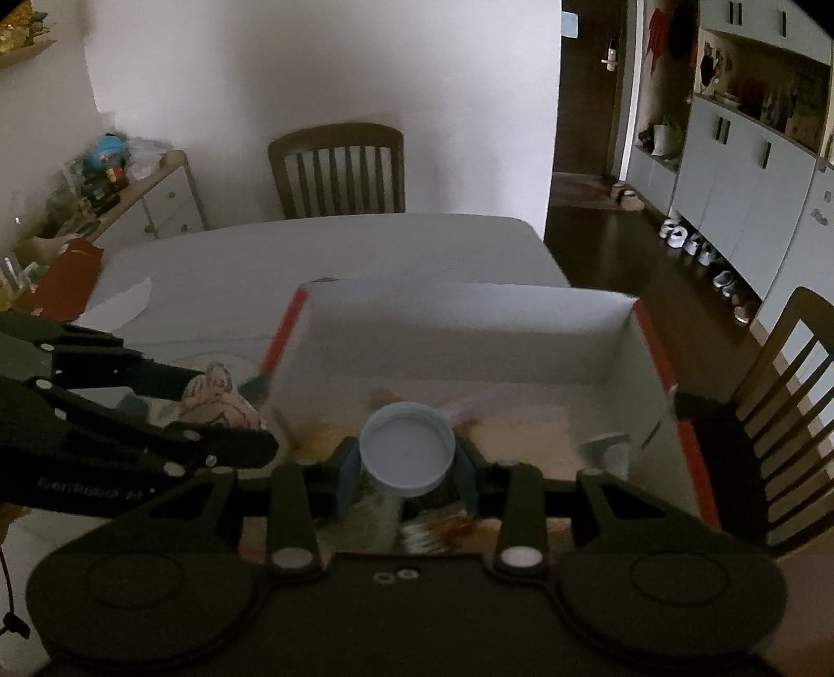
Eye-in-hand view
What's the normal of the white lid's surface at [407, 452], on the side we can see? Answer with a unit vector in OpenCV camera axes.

(-0.07, -0.61, -0.79)

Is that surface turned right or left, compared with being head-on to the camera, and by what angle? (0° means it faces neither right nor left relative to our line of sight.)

left by 6°

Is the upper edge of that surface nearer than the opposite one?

no

